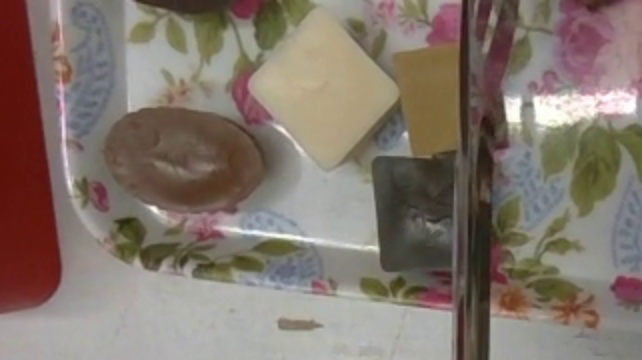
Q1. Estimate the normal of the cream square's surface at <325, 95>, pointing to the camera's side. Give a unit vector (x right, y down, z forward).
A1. x=-0.33, y=0.06, z=-0.94

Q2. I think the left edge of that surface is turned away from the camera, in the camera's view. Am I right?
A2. yes

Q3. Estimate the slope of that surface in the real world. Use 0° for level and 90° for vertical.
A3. 3 degrees

